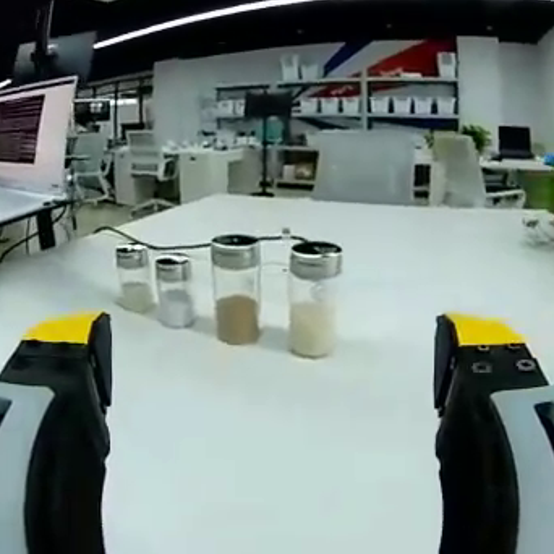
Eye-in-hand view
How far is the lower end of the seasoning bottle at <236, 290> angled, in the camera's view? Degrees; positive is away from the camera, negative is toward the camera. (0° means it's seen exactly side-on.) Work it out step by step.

Ends: lower <239, 344>; upper <234, 235>
Axis, upper to lower (right, down, forward): x=0.00, y=0.91, z=0.41
Result: 27

